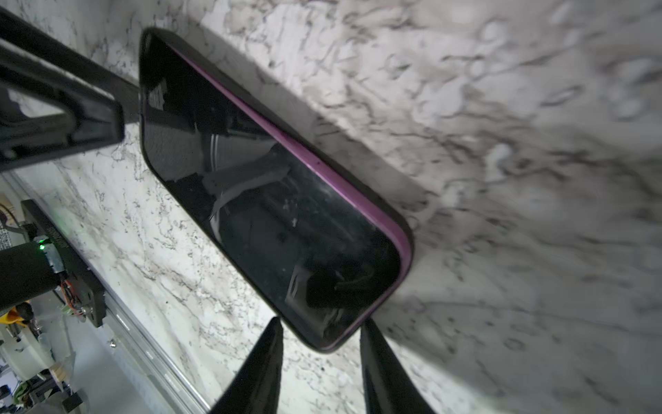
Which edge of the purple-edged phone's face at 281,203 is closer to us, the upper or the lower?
the upper edge
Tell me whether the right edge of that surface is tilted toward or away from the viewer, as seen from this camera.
toward the viewer
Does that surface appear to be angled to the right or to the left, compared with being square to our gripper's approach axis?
to the left
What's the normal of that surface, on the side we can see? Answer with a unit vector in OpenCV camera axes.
(-0.41, 0.26, -0.87)
